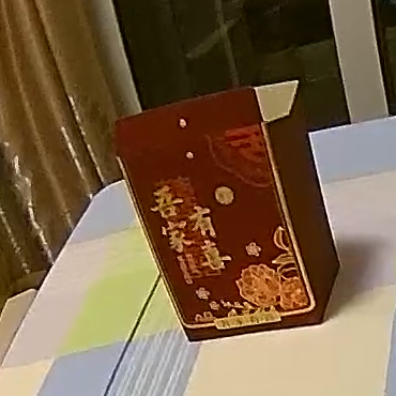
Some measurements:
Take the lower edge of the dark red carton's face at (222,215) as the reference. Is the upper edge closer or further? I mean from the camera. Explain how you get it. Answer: Normal (right, down, forward): (-0.34, 0.48, -0.81)
Result: Closer.
